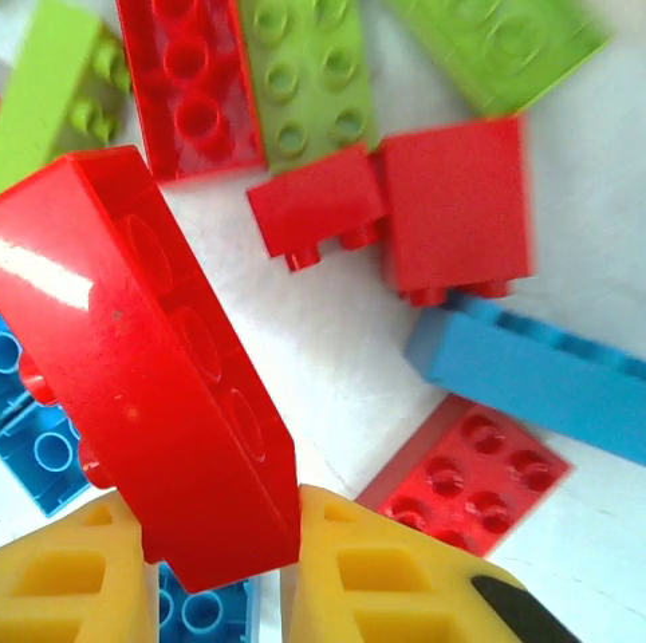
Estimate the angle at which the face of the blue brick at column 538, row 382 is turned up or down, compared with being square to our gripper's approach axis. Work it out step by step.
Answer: Normal (right, down, forward): (0.02, 0.14, -0.99)
Fingers: (-0.18, -0.44, 0.88)
Result: 18° up
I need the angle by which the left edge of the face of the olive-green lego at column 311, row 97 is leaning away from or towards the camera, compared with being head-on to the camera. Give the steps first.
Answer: Normal (right, down, forward): (0.07, 0.12, -0.99)
Result: 3° towards
